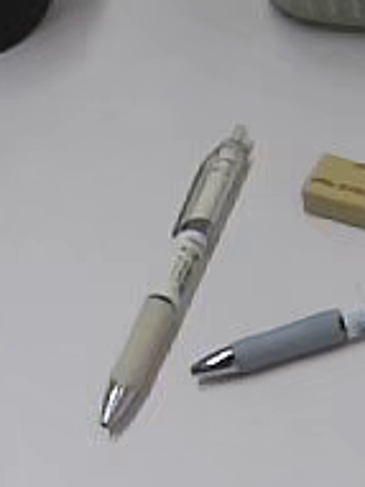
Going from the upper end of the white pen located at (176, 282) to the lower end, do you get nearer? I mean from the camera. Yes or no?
yes
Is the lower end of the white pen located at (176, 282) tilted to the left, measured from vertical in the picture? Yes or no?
yes
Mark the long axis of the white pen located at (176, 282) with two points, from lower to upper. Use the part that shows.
(111, 432) and (243, 128)
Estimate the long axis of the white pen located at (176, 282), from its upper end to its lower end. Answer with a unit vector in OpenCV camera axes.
[-0.32, 0.70, -0.64]
